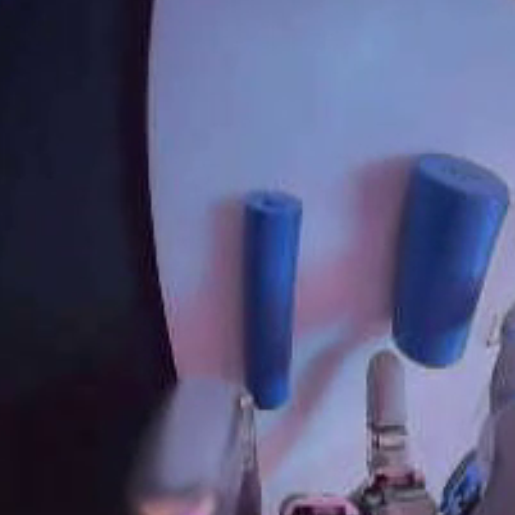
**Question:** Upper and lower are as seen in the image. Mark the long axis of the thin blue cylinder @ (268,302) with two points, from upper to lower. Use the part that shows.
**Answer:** (274,192) and (269,408)

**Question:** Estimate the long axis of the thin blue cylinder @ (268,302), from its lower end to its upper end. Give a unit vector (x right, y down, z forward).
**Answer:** x=0.02, y=-0.93, z=-0.36

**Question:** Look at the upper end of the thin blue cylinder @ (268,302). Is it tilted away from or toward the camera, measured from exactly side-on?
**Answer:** Toward.

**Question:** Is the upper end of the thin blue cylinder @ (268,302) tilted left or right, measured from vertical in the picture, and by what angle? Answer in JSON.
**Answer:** {"direction": "right", "degrees": 1}

